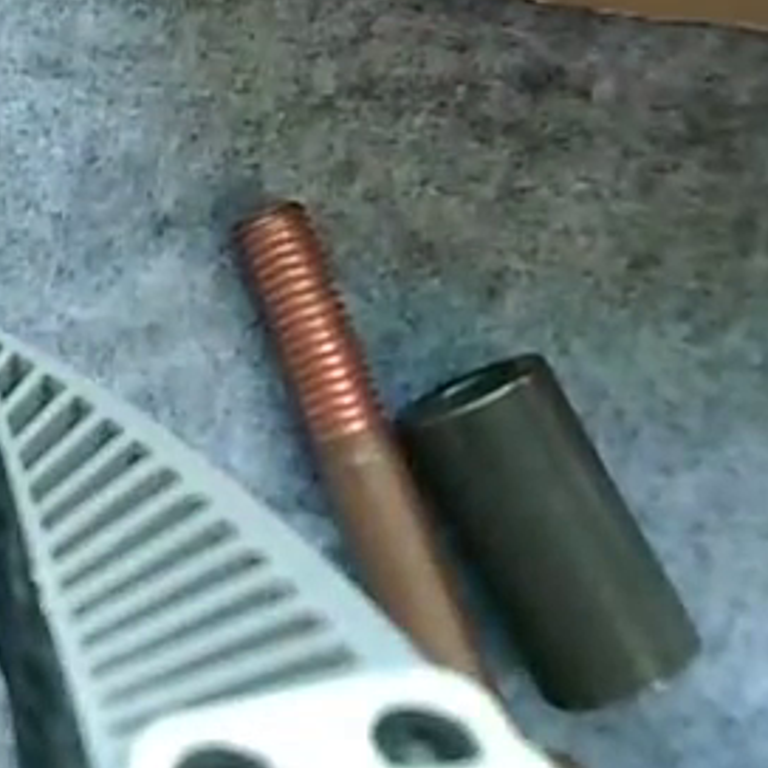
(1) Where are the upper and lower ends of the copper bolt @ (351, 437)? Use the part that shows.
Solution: (260, 209) and (453, 694)
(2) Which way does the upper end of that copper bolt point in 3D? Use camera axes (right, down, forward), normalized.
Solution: x=-0.35, y=-0.94, z=-0.06
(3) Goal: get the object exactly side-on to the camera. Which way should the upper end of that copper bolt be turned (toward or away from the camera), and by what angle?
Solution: turn it away from the camera by 5 degrees
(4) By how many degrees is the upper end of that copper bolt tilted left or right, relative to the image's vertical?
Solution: left by 22 degrees
